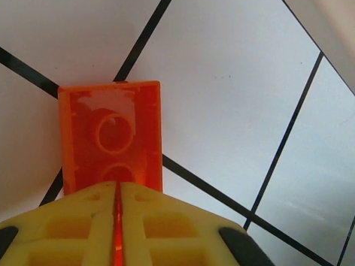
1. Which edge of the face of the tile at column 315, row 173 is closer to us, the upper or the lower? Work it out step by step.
Normal (right, down, forward): (0.63, 0.19, -0.75)
Result: Upper
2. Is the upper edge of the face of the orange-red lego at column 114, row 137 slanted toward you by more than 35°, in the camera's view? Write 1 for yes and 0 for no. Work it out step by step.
Normal (right, down, forward): (0.56, 0.20, -0.81)
Result: 0
